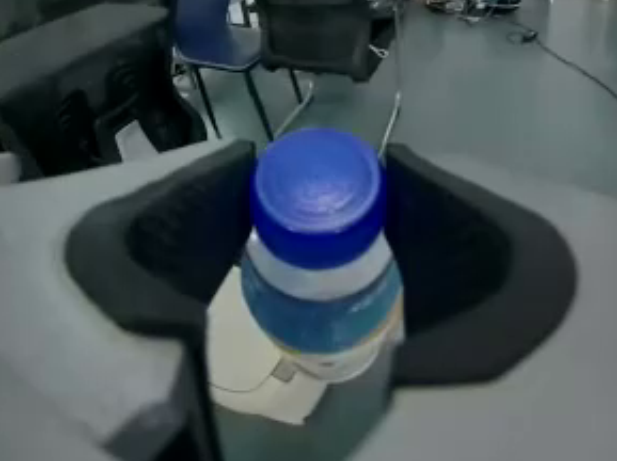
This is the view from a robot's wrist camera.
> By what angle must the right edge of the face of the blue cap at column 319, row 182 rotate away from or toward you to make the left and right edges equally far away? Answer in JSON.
{"turn": "none", "degrees": 0}
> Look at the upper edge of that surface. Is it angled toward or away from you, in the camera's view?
away
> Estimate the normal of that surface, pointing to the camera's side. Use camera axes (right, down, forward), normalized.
[-0.02, -0.17, -0.98]
